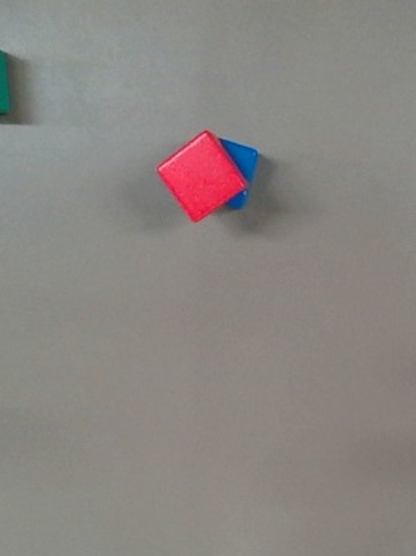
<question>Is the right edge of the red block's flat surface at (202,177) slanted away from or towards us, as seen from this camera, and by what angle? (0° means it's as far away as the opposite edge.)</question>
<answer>7 degrees towards</answer>
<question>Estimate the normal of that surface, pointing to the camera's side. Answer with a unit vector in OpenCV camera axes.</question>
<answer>x=-0.12, y=0.20, z=-0.97</answer>
